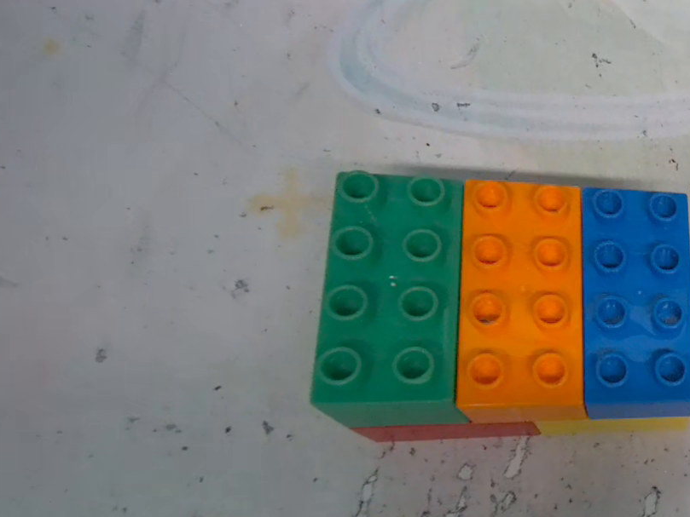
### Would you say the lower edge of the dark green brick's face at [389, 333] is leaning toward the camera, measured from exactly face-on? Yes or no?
Yes.

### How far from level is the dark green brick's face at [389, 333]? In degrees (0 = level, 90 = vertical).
3 degrees.

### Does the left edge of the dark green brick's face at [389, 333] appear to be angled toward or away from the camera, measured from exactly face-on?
Away.

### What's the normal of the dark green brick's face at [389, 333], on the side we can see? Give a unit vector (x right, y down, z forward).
[-0.34, -0.46, -0.82]

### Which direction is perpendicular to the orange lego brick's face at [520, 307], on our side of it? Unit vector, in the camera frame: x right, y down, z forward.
[-0.35, -0.41, -0.84]

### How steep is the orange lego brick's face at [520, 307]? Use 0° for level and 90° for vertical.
0 degrees.

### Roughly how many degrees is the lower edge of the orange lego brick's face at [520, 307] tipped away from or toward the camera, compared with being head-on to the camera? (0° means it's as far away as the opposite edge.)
21 degrees toward.

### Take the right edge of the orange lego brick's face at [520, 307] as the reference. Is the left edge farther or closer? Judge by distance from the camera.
Farther.

